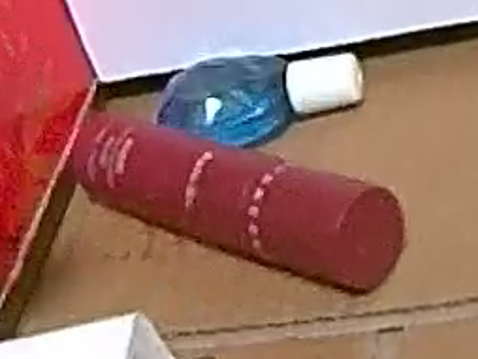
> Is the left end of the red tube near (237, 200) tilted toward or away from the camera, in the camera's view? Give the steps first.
Ends: left (75, 143); right (400, 253)
Axis, right to left (right, down, forward): (-0.69, -0.21, 0.69)
Result: Away
